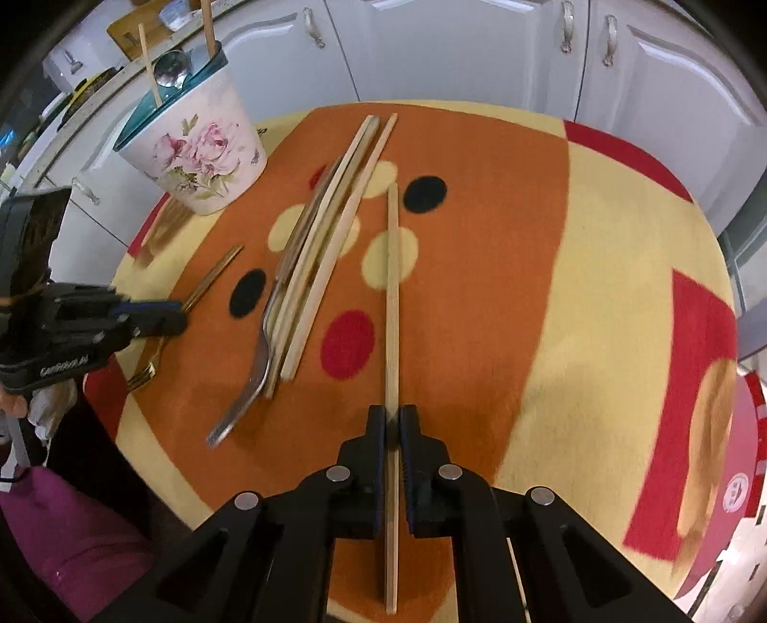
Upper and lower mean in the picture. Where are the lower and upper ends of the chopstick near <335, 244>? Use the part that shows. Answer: <286, 381> and <397, 113>
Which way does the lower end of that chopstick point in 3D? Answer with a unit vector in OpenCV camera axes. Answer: [-0.25, 0.90, -0.37]
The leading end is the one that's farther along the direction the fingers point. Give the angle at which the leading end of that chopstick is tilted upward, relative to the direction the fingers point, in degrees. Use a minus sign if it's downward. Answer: 58
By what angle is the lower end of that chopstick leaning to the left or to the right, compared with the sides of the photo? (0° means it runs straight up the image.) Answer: 22° left
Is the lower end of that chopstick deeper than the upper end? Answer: no
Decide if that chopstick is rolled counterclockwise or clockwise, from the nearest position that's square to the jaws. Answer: CW
